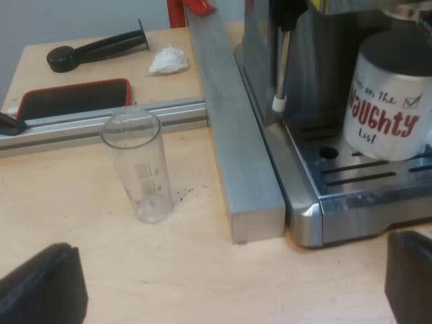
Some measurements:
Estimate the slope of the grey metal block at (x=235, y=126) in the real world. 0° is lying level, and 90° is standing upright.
0 deg
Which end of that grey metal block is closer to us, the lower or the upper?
the lower end
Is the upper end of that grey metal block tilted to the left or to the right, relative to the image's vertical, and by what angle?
to the left by 15 deg
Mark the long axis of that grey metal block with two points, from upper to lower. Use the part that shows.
(x=202, y=5) and (x=265, y=240)
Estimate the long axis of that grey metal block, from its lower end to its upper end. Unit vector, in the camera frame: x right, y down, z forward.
[-0.14, -0.69, 0.71]
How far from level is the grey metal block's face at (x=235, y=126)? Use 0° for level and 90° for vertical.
1 deg
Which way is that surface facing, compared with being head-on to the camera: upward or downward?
upward
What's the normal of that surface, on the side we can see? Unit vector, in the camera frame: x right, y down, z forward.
[-0.09, -0.70, -0.71]
